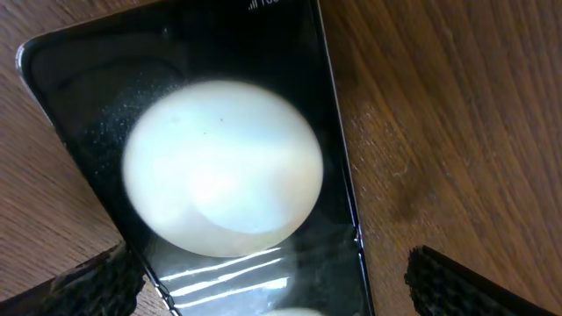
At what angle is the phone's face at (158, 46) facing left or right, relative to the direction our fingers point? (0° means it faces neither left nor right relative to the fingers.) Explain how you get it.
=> Normal (right, down, forward): (0.11, 0.34, -0.93)
Fingers: (0.00, -0.44, 0.90)
Result: right by 6 degrees
